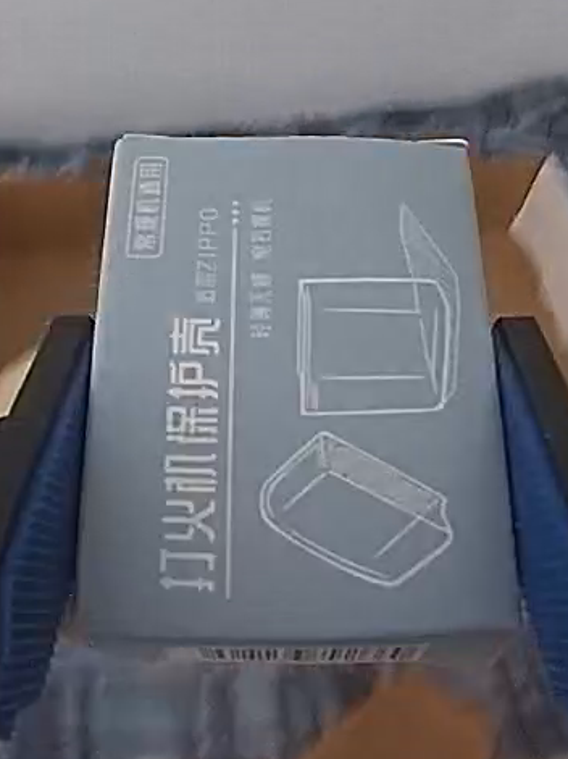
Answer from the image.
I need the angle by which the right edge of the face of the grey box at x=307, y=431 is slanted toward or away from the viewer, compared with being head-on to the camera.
Away from the viewer by 3 degrees
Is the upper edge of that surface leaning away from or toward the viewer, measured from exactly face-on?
Away from the viewer
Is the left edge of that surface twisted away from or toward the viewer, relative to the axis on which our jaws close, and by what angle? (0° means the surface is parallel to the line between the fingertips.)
Toward the viewer by 2 degrees
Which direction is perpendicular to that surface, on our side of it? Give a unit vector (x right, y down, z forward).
(0.03, -0.35, -0.94)
